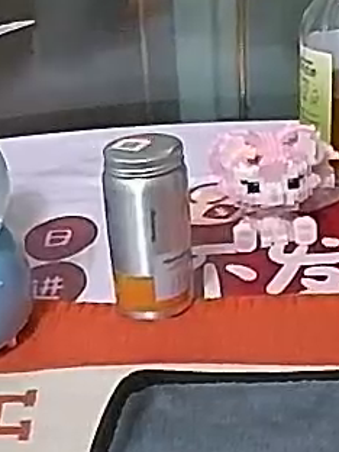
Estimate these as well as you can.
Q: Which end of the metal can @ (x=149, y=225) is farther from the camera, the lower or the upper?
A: the lower end
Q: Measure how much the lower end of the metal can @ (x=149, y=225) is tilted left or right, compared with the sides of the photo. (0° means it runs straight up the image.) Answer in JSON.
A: {"direction": "right", "degrees": 6}
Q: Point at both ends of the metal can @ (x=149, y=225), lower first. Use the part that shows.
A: (x=159, y=317) and (x=140, y=134)
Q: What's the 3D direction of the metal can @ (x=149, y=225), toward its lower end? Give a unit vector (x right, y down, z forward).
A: (0.09, 0.92, 0.39)
